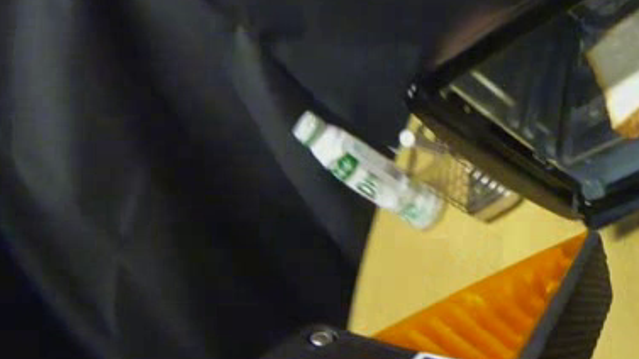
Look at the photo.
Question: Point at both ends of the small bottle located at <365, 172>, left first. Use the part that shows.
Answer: <297, 120> and <438, 219>

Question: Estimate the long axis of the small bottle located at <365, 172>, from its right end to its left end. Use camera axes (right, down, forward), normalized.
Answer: [-0.78, -0.56, -0.27]

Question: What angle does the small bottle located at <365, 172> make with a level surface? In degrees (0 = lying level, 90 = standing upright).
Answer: 83°

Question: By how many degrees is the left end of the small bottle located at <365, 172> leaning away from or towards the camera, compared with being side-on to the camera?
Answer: 20° towards

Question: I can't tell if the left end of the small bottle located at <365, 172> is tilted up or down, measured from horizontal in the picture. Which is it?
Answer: up

